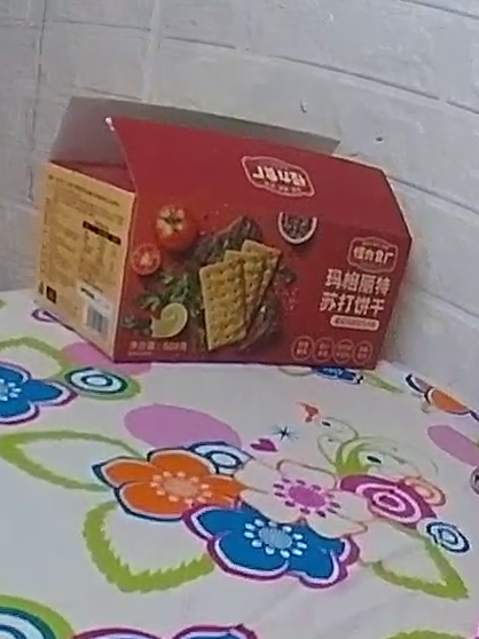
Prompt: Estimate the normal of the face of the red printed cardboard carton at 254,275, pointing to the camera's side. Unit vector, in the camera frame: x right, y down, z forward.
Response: [0.55, 0.33, -0.77]

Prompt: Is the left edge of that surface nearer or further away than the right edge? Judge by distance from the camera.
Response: nearer

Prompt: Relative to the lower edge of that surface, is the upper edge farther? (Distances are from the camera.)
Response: no

